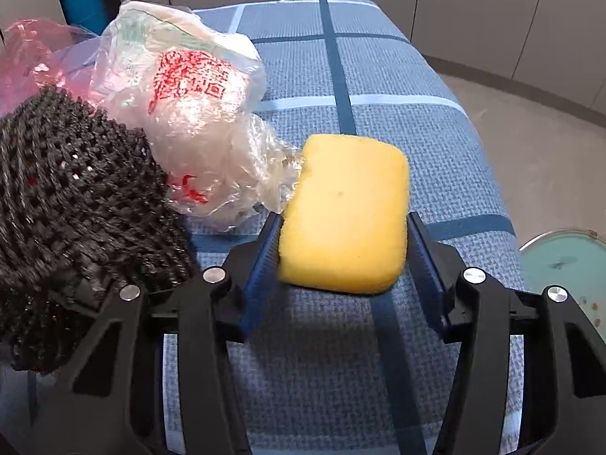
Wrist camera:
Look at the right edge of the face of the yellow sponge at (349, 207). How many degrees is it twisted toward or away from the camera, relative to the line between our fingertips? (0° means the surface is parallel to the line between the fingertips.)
0 degrees.
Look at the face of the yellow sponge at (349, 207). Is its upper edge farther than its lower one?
Yes.
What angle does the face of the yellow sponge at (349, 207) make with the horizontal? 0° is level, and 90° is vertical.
6 degrees.
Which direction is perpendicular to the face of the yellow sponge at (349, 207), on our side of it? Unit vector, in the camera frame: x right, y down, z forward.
x=-0.10, y=-0.36, z=-0.93
